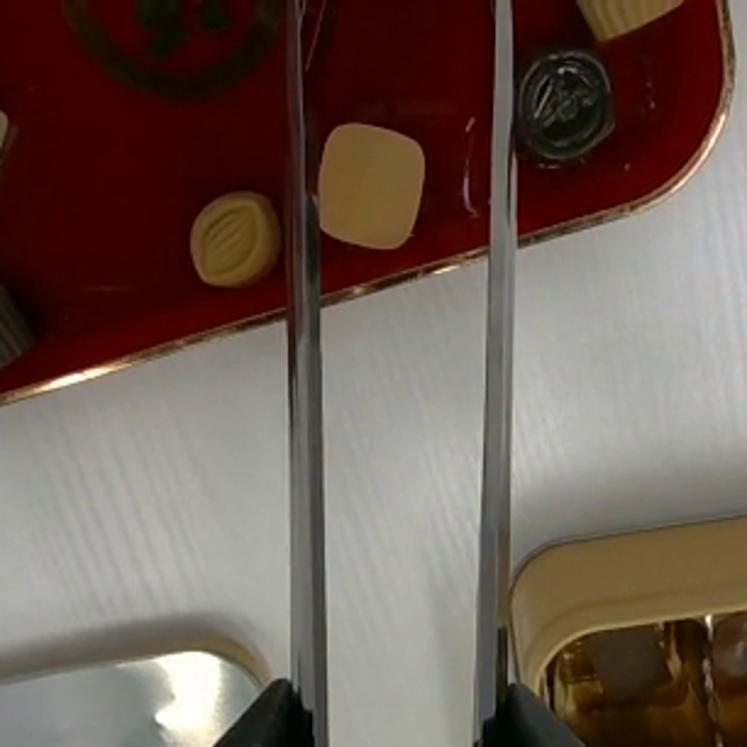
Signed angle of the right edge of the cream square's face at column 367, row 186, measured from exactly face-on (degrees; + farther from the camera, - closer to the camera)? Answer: -2
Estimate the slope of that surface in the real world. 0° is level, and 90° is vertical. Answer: 1 degree.
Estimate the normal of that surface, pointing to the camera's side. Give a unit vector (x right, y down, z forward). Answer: (-0.04, 0.19, -0.98)
